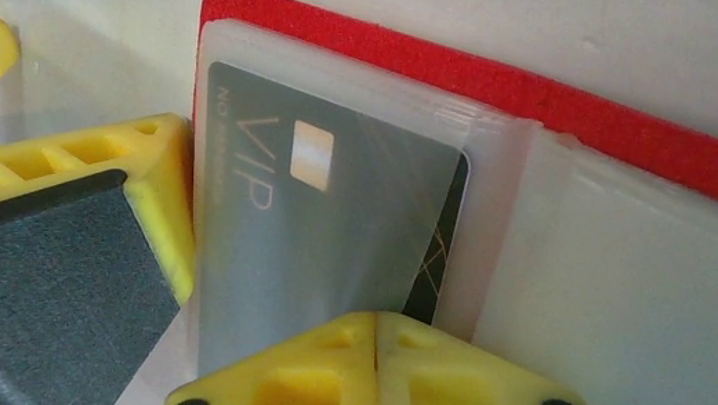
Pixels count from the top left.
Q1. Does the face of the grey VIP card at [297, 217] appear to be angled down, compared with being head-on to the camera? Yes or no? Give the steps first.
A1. Normal (right, down, forward): [-0.53, 0.28, -0.80]
Result: yes

